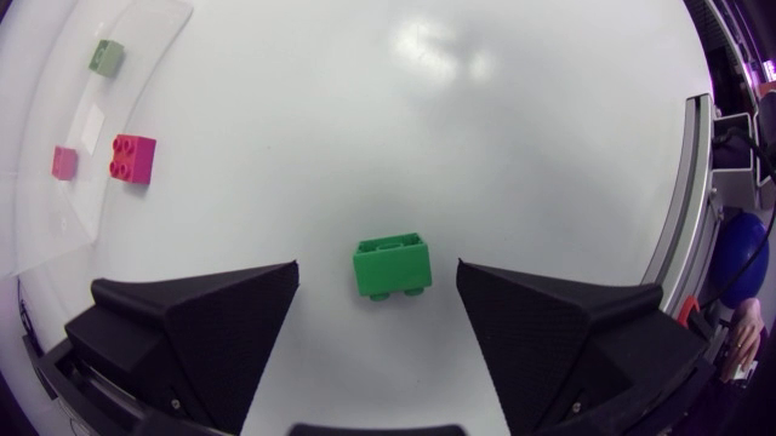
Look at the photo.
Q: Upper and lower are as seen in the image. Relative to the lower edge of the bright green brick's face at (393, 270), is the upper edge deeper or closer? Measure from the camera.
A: Closer
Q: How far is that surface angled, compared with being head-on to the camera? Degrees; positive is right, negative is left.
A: 0
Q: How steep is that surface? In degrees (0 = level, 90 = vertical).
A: 3°
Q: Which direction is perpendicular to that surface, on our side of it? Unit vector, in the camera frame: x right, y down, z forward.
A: [-0.01, 0.15, -0.99]
